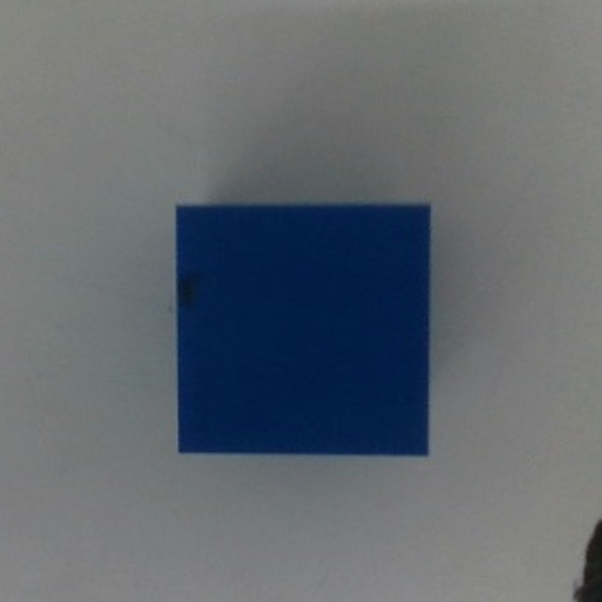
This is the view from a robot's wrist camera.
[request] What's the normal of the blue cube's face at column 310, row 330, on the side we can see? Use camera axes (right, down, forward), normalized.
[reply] x=0.02, y=0.05, z=-1.00
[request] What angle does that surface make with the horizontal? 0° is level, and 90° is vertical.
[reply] 1°
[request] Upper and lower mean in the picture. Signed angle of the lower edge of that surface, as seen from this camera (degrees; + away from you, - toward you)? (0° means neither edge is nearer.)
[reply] 5
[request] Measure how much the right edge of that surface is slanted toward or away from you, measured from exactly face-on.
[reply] away by 2°
